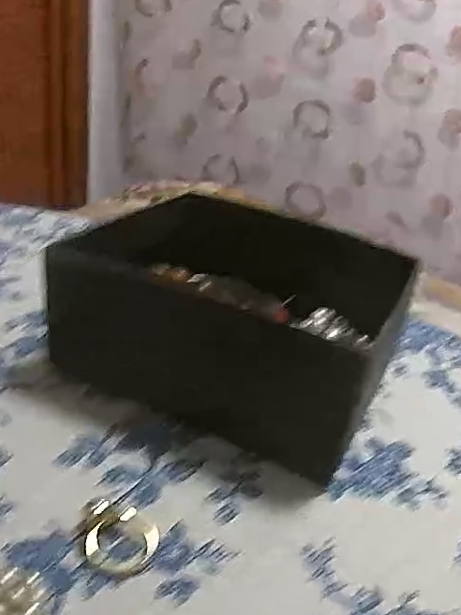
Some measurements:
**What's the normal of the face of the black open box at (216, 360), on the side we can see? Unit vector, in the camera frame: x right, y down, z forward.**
x=-0.42, y=0.34, z=-0.84

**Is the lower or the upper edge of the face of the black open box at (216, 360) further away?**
Lower

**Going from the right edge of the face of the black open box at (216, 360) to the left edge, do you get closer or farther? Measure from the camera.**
Farther

